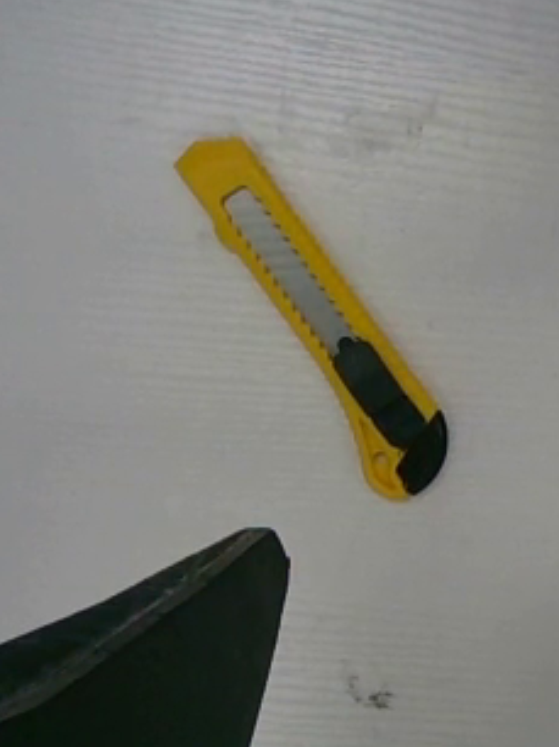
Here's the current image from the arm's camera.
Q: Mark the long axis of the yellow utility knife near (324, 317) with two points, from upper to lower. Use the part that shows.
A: (197, 141) and (440, 477)
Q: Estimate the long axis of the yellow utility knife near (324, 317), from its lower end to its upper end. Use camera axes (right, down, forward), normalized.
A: [-0.57, -0.81, 0.11]
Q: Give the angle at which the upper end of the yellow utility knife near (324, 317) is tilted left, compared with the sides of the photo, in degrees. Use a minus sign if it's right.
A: 36
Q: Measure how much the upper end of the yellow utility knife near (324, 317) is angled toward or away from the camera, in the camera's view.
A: away by 8 degrees
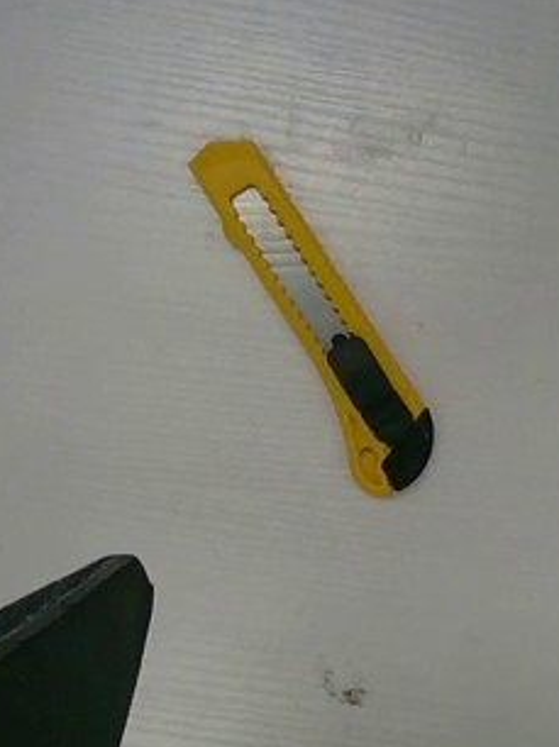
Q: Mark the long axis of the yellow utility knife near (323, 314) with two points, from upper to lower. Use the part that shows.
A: (217, 140) and (421, 478)
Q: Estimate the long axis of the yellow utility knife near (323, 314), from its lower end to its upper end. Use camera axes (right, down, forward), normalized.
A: [-0.51, -0.85, 0.14]
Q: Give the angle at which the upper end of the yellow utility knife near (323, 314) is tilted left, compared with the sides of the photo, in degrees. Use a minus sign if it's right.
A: 31
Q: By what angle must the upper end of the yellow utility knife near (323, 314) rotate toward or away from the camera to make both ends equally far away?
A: turn it toward the camera by 10 degrees
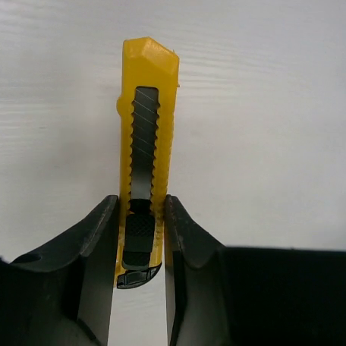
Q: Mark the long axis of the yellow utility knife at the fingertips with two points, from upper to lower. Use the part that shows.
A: (151, 37) and (137, 288)
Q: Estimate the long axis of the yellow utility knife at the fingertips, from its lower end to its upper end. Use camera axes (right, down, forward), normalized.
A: [0.09, -0.91, -0.40]
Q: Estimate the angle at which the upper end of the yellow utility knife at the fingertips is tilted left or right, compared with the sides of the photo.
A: right by 3 degrees
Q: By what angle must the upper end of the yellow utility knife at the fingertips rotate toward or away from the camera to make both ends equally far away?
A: turn it away from the camera by 26 degrees
